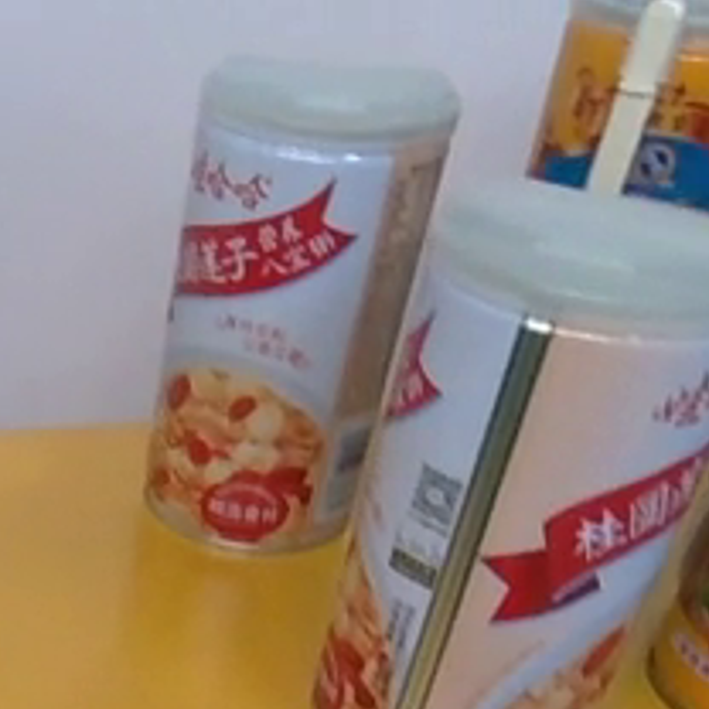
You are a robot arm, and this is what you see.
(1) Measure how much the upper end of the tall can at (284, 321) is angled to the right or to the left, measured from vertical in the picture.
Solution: 13° right
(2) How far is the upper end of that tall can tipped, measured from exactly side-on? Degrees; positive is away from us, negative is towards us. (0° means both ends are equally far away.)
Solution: -21
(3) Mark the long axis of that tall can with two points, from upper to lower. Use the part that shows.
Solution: (343, 60) and (232, 552)
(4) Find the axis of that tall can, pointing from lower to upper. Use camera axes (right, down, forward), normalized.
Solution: [0.20, -0.91, -0.36]
